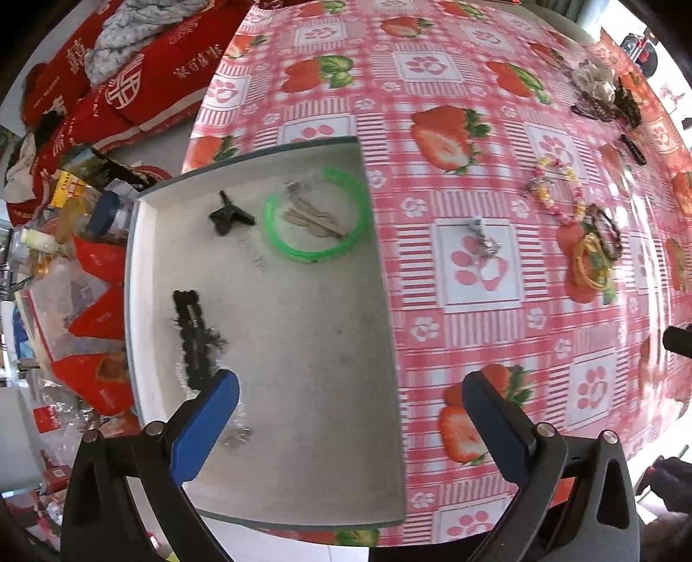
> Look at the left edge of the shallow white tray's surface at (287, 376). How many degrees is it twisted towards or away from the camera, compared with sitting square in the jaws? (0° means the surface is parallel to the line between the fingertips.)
4 degrees away from the camera
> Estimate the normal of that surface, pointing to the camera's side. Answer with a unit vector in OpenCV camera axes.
(-0.06, -0.16, -0.98)
